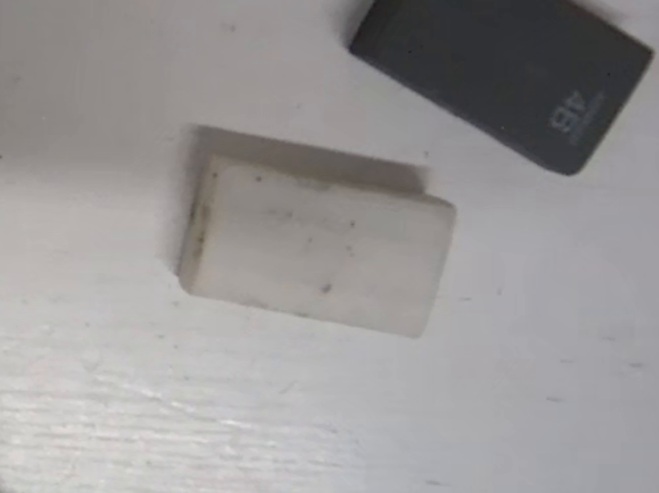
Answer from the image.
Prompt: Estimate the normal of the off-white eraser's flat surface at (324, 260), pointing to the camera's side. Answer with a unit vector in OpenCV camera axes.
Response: [0.42, 0.28, -0.86]

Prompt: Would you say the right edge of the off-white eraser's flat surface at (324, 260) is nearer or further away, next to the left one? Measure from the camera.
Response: further away

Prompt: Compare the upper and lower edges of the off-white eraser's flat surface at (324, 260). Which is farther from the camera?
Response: the lower edge

